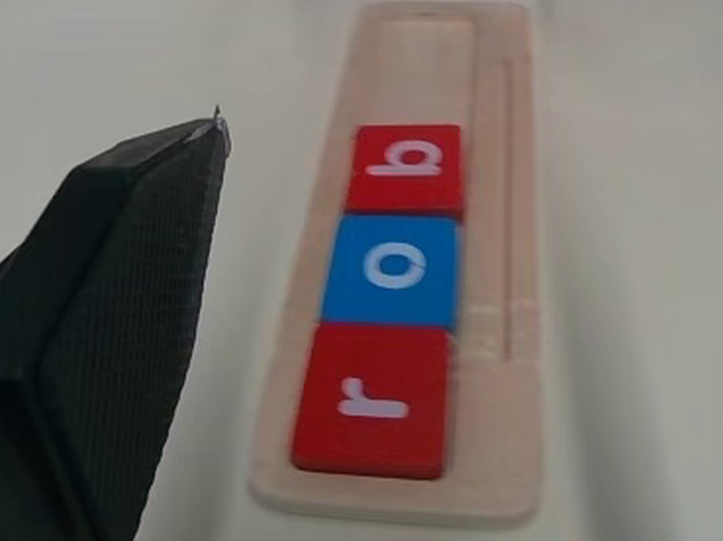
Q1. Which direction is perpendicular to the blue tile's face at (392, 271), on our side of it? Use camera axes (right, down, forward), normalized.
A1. x=-0.11, y=-0.58, z=-0.80

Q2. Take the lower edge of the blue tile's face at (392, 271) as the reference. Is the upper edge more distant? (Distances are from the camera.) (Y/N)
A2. Y

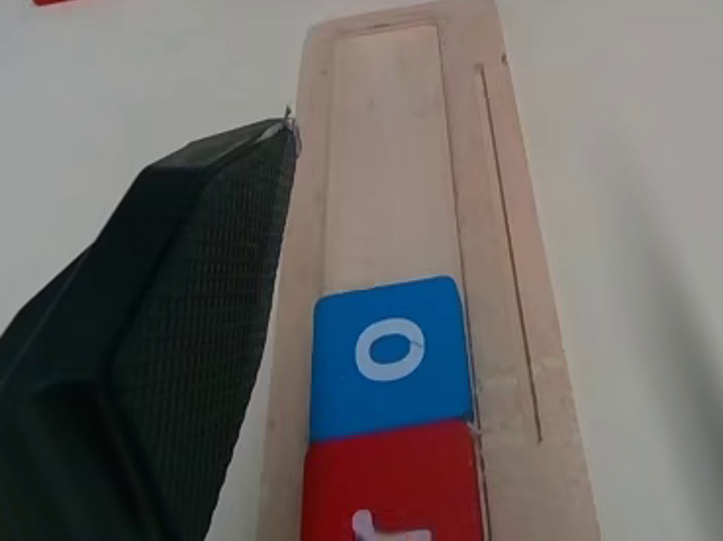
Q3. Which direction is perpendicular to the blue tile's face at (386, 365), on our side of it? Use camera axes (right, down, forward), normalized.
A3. x=-0.24, y=-0.51, z=-0.83

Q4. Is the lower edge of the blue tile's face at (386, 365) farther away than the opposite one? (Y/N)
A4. N

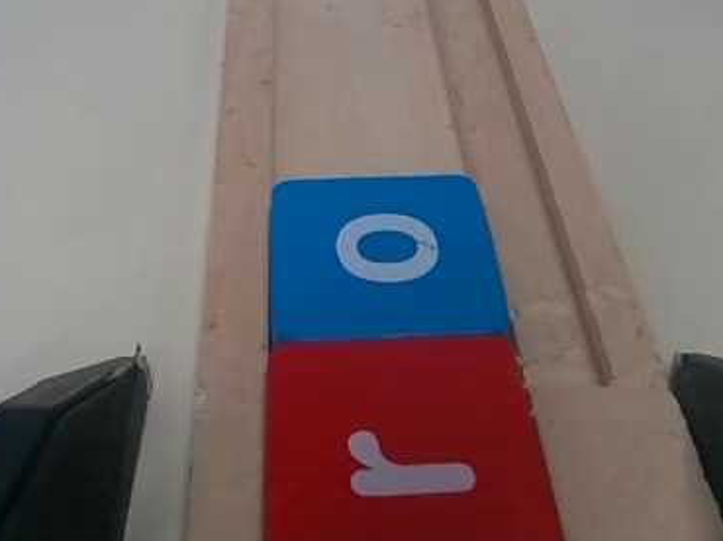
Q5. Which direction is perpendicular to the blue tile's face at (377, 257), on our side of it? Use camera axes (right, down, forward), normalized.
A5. x=0.01, y=-0.67, z=-0.74

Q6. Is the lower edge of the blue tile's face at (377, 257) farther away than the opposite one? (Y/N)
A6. N

